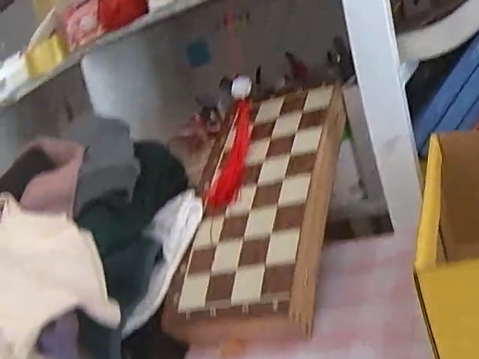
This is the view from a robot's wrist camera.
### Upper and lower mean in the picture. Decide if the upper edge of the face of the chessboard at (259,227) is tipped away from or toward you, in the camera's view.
Away

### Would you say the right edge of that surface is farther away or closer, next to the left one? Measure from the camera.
Closer

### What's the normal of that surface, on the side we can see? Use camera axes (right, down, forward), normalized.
x=-0.49, y=-0.62, z=-0.61

